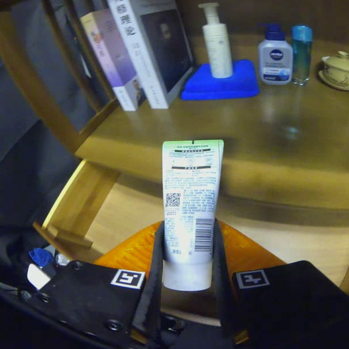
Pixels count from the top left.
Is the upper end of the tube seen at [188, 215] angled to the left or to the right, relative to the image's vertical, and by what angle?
2 degrees to the right
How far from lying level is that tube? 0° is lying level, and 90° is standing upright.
26 degrees
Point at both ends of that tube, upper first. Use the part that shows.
[192, 138] and [185, 290]
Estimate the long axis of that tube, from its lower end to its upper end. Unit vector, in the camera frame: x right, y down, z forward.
x=0.05, y=-1.00, z=0.07
